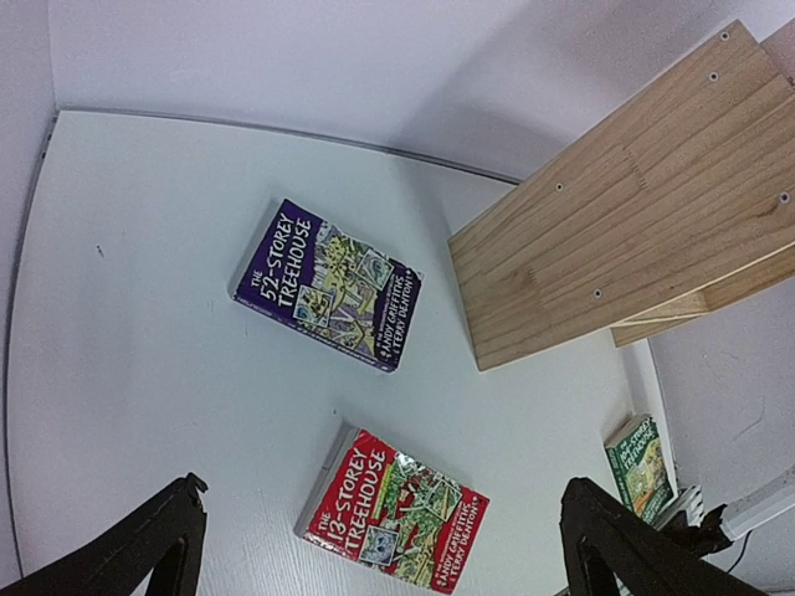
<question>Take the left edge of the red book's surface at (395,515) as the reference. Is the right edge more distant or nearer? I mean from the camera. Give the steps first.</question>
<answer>Normal (right, down, forward): (0.50, -0.32, -0.80)
Result: more distant</answer>
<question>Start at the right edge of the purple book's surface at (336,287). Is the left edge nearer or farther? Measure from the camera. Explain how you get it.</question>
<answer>Normal (right, down, forward): (0.50, -0.33, -0.80)
Result: nearer</answer>
